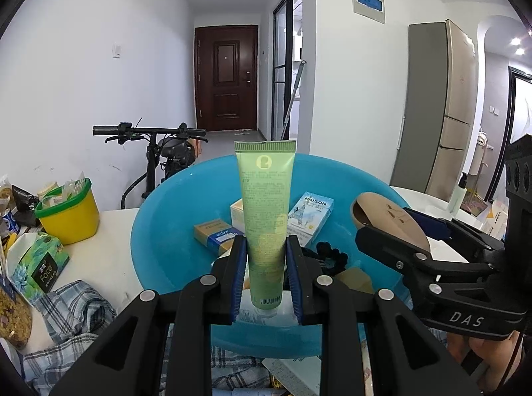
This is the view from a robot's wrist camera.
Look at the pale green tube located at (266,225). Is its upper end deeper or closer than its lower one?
closer
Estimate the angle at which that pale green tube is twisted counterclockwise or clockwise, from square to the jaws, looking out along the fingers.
CCW by 1 degree
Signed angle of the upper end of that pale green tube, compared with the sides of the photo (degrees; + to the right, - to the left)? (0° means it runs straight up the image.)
-1
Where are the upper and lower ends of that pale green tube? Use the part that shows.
(265,141) and (267,309)
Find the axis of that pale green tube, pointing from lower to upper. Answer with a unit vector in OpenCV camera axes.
x=-0.01, y=-0.97, z=-0.25
